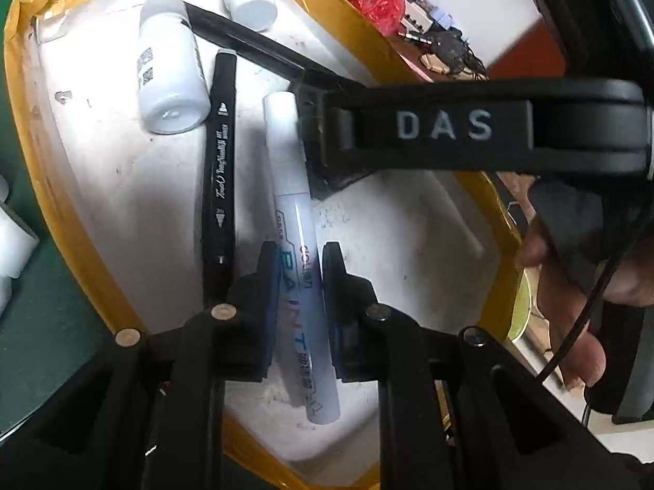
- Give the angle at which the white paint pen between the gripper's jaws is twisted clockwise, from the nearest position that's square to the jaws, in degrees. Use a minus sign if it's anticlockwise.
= -9
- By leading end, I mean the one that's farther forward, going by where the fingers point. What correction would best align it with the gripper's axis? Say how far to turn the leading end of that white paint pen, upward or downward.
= Turn it 57 degrees downward.
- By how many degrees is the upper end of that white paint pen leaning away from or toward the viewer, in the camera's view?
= 1 degree away from the viewer.
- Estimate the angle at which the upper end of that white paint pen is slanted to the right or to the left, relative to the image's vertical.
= 8 degrees to the left.
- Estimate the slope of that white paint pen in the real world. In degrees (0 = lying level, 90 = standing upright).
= 3 degrees.
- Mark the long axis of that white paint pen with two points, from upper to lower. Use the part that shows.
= column 279, row 92 and column 323, row 424
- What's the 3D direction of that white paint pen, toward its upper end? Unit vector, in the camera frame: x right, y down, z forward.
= x=-0.14, y=-0.99, z=0.05
